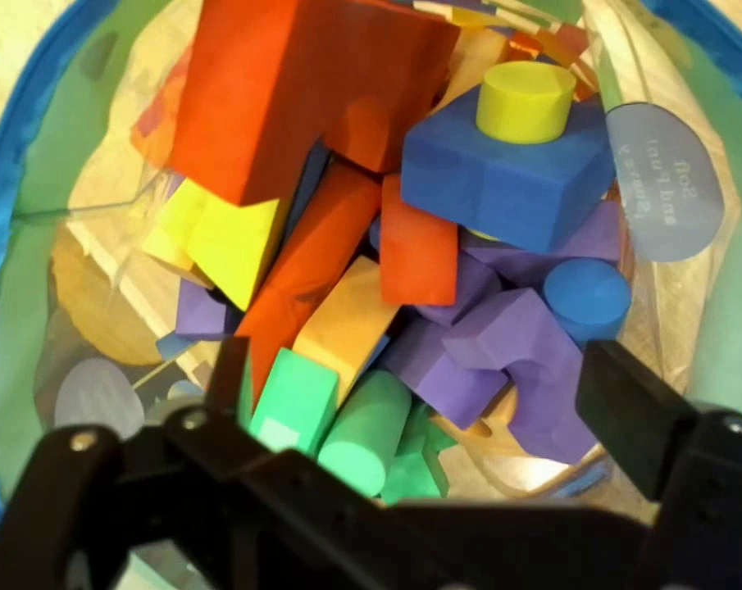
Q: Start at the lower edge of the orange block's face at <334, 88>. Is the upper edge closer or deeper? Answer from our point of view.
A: closer
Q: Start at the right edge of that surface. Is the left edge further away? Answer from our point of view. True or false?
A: false
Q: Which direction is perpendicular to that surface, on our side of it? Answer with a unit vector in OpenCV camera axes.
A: [0.81, 0.51, -0.28]
